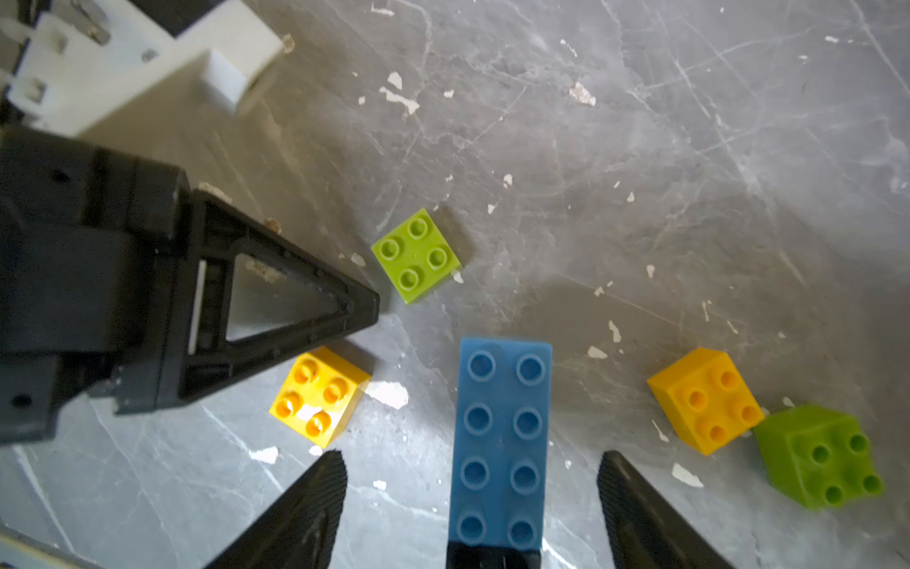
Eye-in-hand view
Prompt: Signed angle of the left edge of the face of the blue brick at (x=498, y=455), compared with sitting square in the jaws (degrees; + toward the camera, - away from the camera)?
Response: -2

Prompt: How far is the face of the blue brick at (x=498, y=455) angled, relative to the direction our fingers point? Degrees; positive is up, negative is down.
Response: 31

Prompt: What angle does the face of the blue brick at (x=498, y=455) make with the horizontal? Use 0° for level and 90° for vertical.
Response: 0 degrees

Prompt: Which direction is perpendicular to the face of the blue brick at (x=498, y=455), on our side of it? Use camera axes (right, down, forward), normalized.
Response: (-0.06, -0.07, -1.00)

